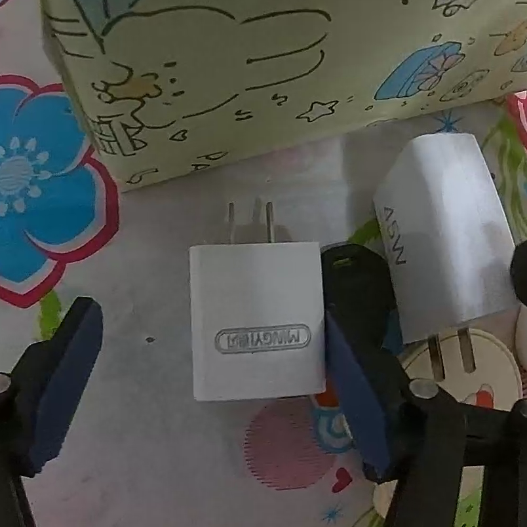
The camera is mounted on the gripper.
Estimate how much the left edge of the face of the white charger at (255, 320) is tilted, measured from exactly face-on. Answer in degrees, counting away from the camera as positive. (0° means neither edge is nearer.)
-6
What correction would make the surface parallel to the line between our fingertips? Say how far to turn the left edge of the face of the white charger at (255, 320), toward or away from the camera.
turn it 2 degrees toward the camera
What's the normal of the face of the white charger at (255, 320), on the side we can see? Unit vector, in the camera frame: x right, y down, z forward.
x=0.11, y=-0.13, z=-0.99
